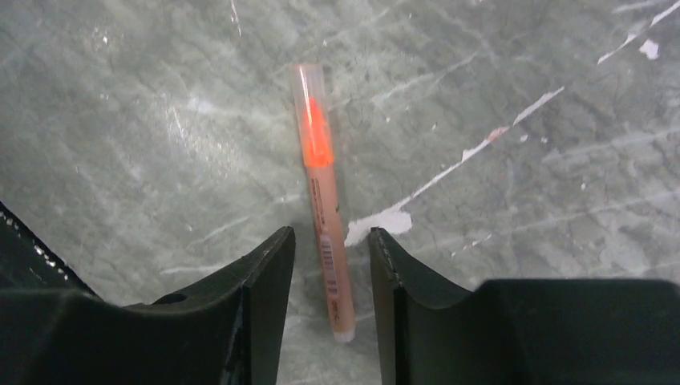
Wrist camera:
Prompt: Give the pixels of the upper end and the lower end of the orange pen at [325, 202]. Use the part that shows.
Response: [304, 64] and [345, 342]

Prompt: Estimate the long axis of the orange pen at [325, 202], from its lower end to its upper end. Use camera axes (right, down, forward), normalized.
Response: (-0.13, -0.96, -0.23)

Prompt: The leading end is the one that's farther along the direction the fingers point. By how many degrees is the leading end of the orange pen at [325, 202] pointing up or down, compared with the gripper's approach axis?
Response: 53 deg up

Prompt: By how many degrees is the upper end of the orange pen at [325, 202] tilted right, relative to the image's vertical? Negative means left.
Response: -8

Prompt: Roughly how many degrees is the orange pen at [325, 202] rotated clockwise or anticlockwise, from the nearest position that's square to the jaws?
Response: 9 deg anticlockwise

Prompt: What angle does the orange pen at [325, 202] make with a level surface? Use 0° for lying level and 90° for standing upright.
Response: 0 deg

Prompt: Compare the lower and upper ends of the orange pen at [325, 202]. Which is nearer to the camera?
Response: Upper

